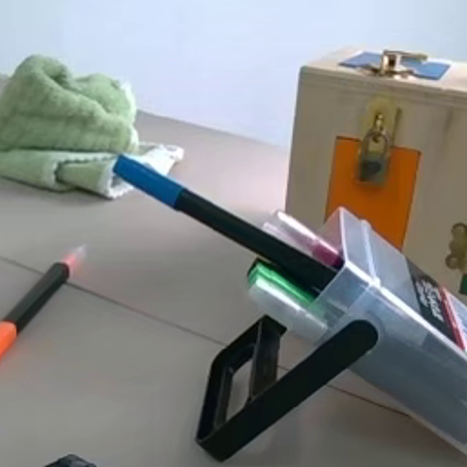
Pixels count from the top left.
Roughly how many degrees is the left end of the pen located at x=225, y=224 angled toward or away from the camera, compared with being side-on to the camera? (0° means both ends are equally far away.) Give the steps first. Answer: Ends: left x=116, y=160; right x=329, y=285
Axis, right to left (right, down, forward): x=-0.84, y=-0.47, z=0.28
Result: 18° away.
